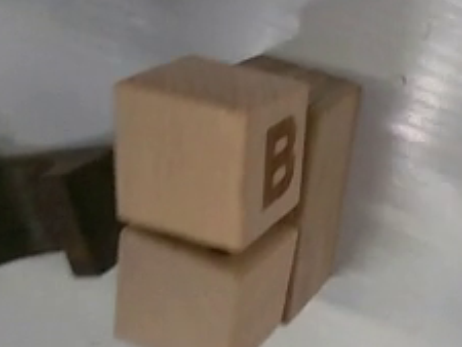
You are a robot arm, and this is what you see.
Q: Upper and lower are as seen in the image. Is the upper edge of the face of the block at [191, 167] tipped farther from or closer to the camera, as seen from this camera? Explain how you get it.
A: Normal (right, down, forward): (-0.50, 0.26, -0.83)
Result: closer
